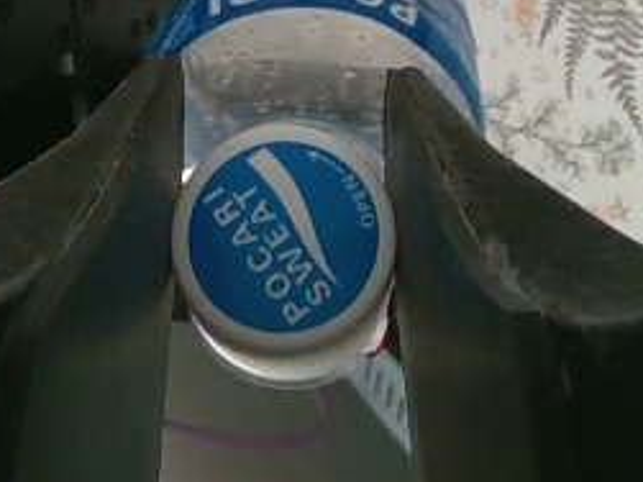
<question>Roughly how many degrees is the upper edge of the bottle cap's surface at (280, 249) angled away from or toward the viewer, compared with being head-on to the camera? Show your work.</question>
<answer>Normal (right, down, forward): x=0.02, y=0.07, z=-1.00
Result: Toward the viewer by 4°</answer>
